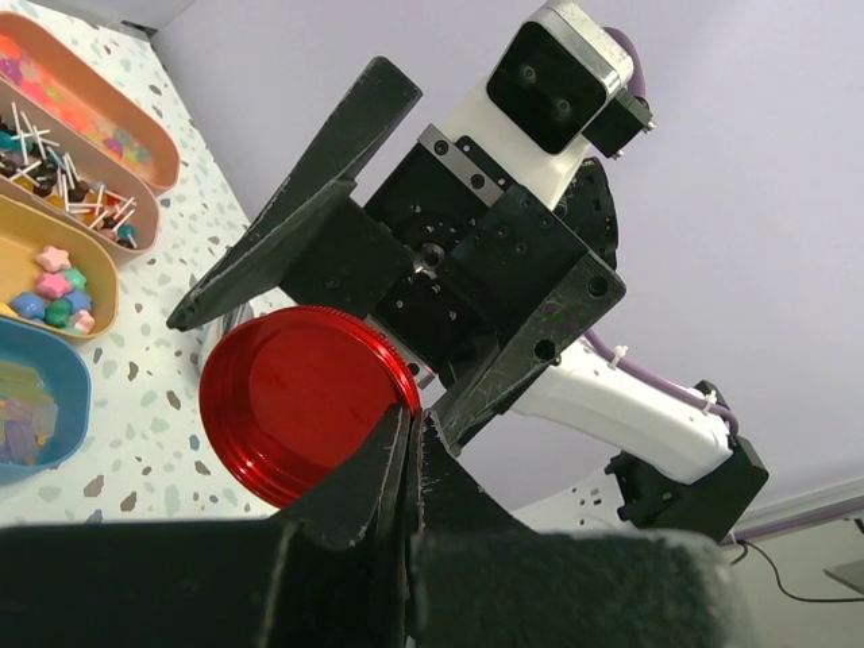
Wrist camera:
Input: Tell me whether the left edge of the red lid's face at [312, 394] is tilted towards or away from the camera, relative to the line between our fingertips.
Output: Away
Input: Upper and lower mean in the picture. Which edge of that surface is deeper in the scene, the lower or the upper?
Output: Lower
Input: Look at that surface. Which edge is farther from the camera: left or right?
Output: Left
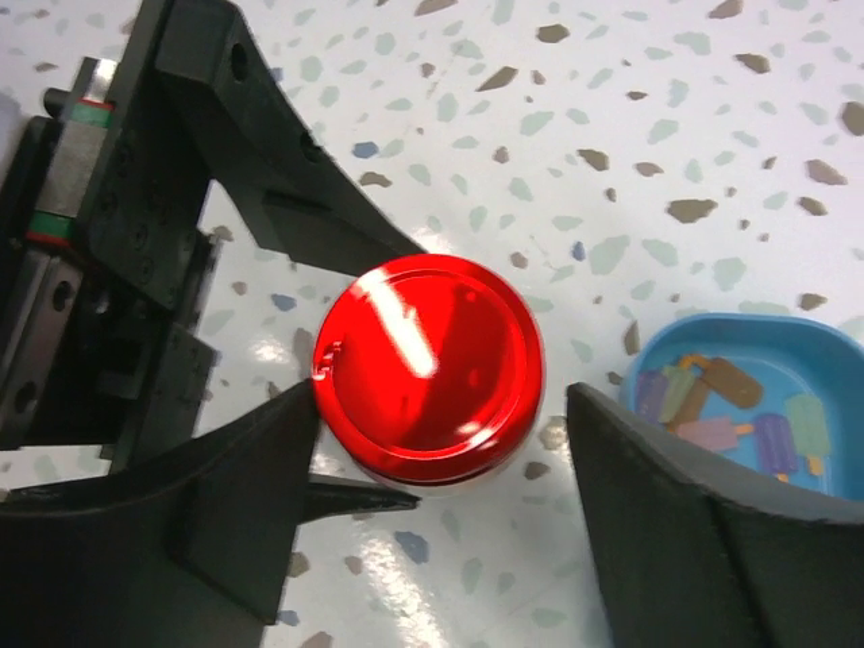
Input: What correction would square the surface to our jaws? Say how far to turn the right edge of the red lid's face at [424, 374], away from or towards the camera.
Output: Turn it away from the camera by 6 degrees
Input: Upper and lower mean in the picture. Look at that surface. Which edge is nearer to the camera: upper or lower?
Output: Lower
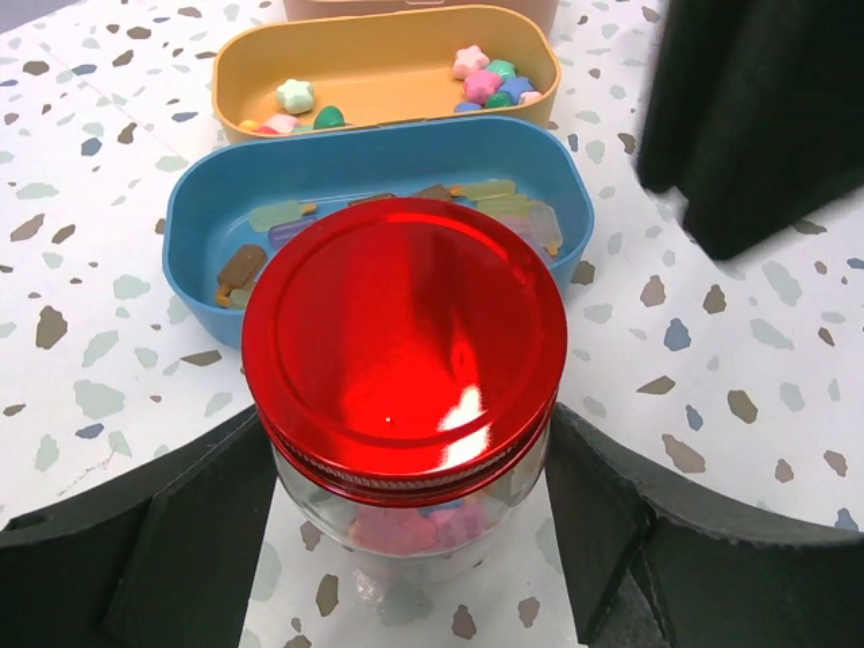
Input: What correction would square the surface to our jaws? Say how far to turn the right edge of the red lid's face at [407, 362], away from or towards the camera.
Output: 0 degrees
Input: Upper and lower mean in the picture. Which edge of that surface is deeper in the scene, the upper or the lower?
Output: Upper
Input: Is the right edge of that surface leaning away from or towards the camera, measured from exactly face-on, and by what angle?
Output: Towards by 2 degrees
